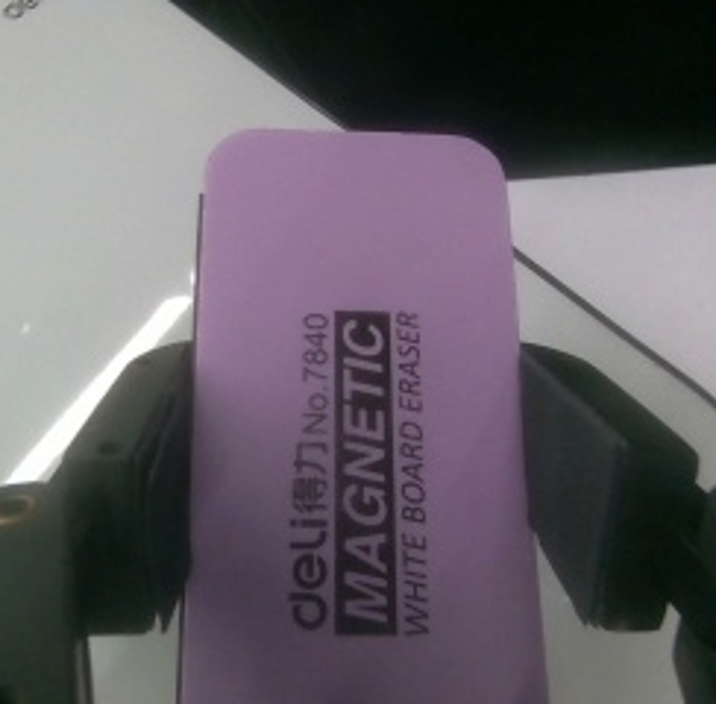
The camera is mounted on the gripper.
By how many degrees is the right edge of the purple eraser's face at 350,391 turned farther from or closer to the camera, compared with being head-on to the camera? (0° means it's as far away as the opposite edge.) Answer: 6° farther
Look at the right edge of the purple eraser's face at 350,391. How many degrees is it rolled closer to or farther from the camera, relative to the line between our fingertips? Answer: 1° farther
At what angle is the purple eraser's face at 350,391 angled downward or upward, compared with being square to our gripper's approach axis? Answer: 27° up
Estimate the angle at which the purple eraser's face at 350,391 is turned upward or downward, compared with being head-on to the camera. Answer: 6° up
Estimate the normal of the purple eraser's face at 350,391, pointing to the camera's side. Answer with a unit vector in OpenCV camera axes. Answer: (0.11, -0.17, -0.98)
